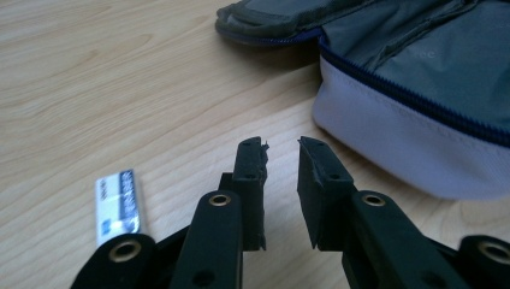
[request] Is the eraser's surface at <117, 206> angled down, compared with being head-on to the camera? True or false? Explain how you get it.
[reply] Normal (right, down, forward): x=-0.01, y=-0.56, z=-0.83
Result: False.
